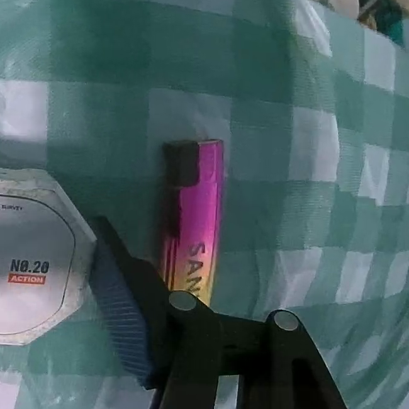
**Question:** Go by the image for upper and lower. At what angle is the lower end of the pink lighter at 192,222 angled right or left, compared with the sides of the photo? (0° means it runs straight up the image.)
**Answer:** Left by 5°

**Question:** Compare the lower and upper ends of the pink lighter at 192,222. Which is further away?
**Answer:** The lower end

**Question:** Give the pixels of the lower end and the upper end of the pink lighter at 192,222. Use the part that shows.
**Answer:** 182,303 and 195,140

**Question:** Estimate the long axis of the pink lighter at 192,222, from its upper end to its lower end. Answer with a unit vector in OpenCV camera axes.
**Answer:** [-0.04, 0.96, 0.26]

